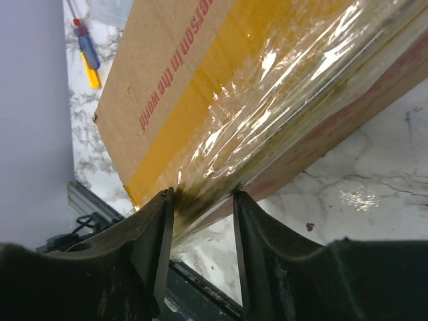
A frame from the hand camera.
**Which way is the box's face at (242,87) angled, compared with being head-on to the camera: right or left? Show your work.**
Normal (right, down, forward): x=-0.63, y=0.16, z=-0.76
Result: left

